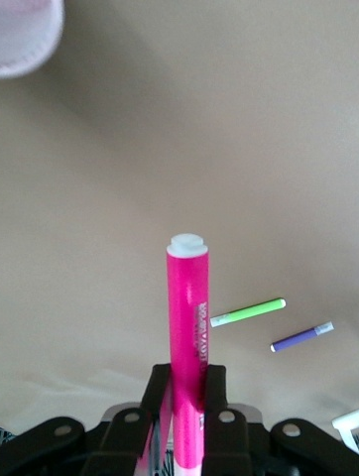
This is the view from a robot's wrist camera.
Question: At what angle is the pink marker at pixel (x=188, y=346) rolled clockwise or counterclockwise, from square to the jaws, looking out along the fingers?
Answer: clockwise by 3°

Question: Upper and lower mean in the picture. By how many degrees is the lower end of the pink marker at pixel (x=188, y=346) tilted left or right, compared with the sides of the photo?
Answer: 0°

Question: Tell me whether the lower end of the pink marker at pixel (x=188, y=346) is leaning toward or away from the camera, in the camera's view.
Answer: away from the camera

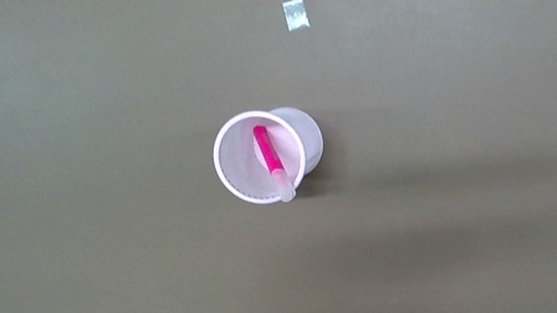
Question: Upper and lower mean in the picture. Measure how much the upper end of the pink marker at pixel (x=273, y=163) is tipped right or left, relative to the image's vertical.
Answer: left by 25°

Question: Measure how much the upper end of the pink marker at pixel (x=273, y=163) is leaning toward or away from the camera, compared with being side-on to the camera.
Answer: away from the camera by 47°

